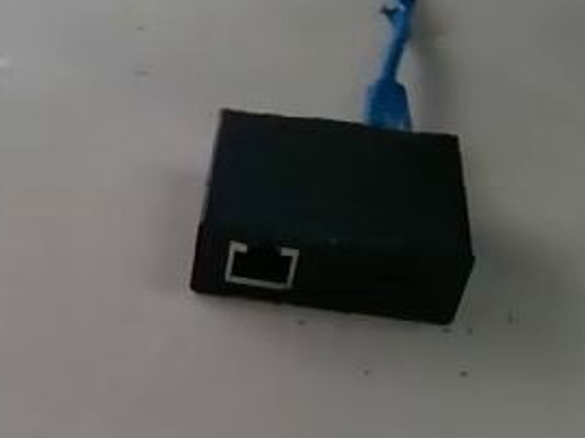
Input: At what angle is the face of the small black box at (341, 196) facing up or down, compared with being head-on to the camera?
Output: Up by 52 degrees
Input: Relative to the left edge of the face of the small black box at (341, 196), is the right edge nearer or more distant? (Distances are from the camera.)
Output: More distant
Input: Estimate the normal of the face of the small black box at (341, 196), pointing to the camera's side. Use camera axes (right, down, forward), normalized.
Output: [0.15, -0.76, -0.63]
